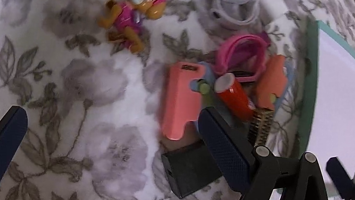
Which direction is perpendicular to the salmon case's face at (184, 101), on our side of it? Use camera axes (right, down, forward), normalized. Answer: (0.31, -0.07, -0.95)
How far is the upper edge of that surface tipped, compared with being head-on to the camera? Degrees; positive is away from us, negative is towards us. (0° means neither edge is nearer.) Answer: 4
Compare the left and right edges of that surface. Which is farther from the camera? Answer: right
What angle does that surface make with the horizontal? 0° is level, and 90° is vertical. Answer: 4 degrees
